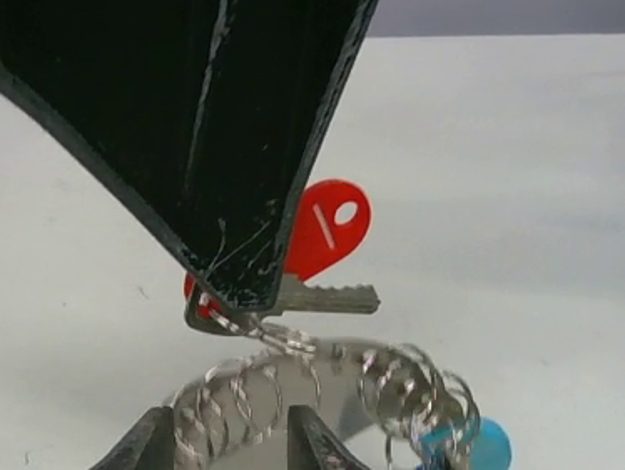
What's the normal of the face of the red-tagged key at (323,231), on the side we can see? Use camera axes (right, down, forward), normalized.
x=0.45, y=0.45, z=-0.77
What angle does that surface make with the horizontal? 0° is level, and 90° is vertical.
86°.
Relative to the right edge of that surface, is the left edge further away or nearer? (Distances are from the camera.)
Nearer.
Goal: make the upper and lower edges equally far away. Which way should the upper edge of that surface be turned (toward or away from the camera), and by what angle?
Turn it 30° away from the camera.
